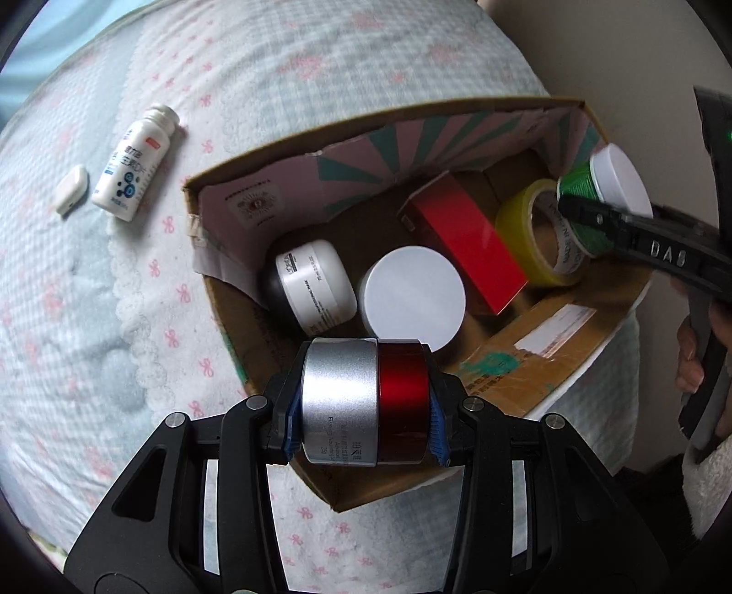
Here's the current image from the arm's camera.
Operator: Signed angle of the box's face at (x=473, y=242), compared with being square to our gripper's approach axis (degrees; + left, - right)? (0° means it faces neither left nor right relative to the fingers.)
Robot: -8
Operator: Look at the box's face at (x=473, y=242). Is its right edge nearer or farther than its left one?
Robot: Farther
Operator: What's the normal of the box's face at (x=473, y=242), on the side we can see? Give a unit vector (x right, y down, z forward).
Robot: x=0.14, y=-0.05, z=-0.99
